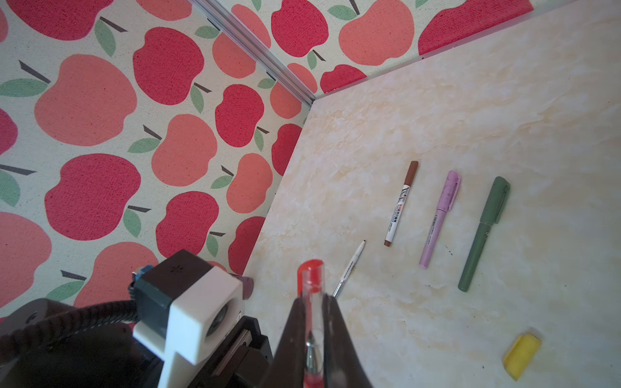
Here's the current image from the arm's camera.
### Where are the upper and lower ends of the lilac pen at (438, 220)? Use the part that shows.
(456, 171) and (421, 267)

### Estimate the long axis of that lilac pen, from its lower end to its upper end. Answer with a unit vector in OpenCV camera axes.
(0.42, -0.90, 0.06)

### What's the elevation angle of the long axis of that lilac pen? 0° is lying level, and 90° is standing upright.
1 deg

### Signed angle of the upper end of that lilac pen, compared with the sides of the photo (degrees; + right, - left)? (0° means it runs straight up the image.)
20

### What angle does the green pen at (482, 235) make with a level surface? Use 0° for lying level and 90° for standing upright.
1 deg

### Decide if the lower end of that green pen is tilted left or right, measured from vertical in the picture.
left

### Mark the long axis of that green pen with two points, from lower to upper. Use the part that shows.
(460, 290) and (505, 177)

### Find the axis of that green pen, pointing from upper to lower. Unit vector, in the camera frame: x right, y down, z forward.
(-0.45, 0.89, -0.03)

